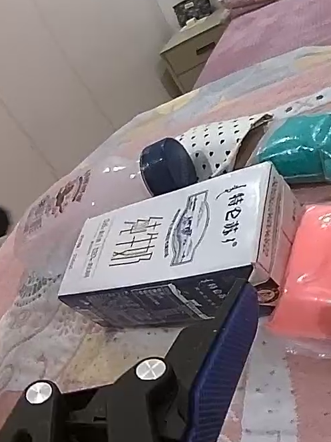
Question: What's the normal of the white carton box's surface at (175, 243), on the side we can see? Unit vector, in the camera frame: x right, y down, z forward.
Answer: [-0.63, -0.53, -0.57]

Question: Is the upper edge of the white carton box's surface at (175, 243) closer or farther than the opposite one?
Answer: farther

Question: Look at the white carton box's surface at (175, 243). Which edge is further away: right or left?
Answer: left

